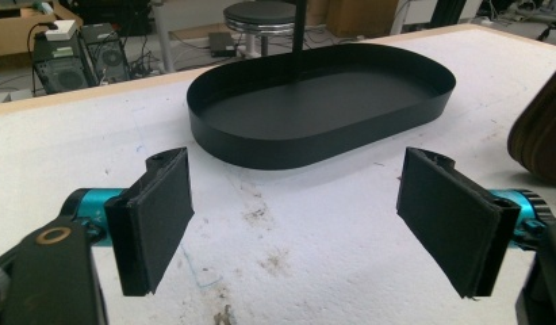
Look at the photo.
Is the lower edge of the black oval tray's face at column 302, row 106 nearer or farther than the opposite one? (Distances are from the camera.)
nearer
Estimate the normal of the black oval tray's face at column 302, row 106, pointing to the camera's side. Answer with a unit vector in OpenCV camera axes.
[0.07, -0.74, -0.67]
